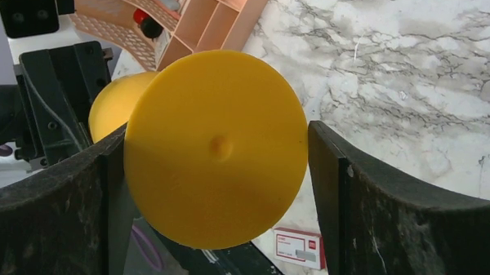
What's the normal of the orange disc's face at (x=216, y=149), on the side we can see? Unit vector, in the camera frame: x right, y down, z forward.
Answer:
(0.24, 0.09, -0.96)
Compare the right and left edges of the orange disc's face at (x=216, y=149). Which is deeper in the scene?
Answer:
Right.
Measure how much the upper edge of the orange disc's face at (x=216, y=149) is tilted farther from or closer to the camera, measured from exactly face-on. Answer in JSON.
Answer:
{"direction": "closer", "degrees": 7}
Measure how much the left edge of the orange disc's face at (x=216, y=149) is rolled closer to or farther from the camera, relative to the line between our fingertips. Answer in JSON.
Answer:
{"direction": "closer", "degrees": 14}
